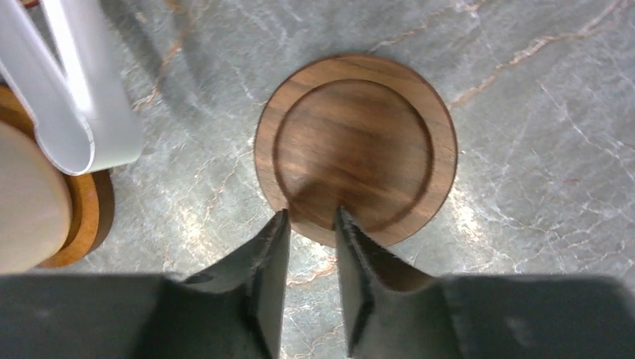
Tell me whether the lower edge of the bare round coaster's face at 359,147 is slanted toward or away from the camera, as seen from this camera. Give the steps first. Normal (right, down, forward): x=-0.20, y=0.31, z=-0.93
Result: away from the camera
